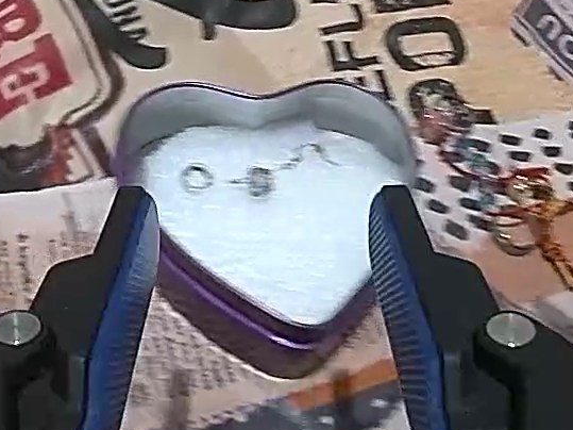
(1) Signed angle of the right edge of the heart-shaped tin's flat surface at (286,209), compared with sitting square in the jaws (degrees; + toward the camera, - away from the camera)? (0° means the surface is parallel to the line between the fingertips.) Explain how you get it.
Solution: Normal (right, down, forward): x=0.11, y=-0.58, z=-0.81
Line between the fingertips: x=1.00, y=0.00, z=0.05
Result: -4
